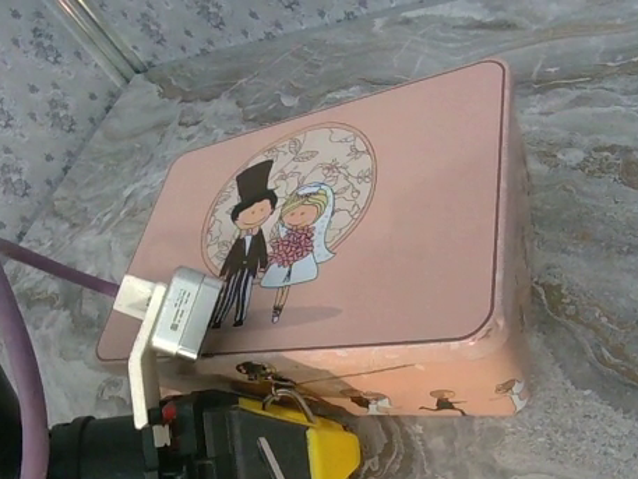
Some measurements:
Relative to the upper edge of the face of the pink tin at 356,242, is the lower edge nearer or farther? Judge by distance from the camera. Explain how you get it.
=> Normal (right, down, forward): x=-0.47, y=-0.58, z=-0.67
Result: nearer
